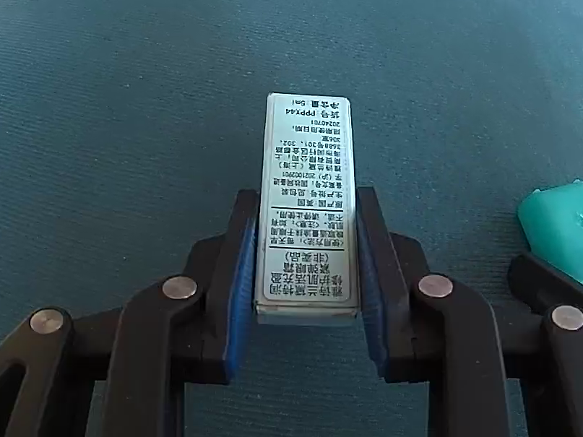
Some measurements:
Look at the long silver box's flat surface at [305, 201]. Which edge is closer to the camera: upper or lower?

the lower edge

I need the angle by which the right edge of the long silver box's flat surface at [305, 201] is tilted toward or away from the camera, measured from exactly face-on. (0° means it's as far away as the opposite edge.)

away from the camera by 5 deg

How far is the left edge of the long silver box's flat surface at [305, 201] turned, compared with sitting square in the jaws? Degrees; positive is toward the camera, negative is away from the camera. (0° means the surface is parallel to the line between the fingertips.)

3

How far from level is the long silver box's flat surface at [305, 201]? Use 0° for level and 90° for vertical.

7 deg

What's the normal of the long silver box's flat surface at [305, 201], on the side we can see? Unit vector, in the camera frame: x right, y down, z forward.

(0.05, -0.36, -0.93)

